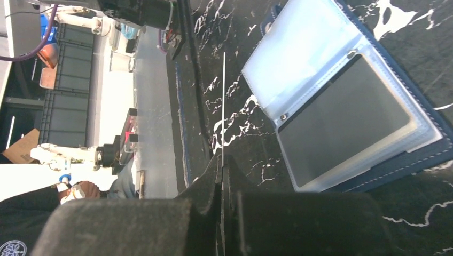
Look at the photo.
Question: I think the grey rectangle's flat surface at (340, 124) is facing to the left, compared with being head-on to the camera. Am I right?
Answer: yes

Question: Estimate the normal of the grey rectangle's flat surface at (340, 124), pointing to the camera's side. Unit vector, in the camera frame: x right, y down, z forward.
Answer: x=-0.86, y=-0.10, z=-0.49

